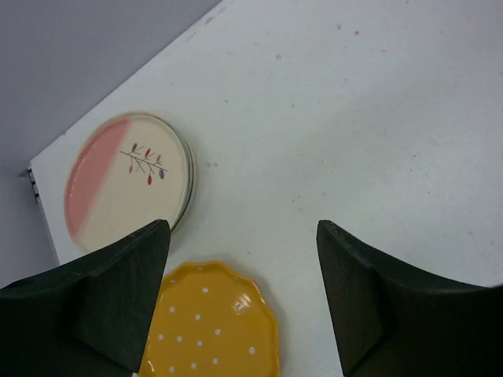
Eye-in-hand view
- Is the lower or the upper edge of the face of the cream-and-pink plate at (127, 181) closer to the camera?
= The lower edge.
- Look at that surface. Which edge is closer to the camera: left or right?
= The right edge.
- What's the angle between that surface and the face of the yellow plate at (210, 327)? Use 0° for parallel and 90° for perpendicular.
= 3 deg.
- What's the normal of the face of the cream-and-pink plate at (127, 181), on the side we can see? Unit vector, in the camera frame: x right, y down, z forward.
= [-0.35, -0.19, -0.92]
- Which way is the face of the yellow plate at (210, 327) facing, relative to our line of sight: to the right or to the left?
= Left.
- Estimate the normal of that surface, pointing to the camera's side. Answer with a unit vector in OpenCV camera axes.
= [-0.31, -0.22, -0.92]
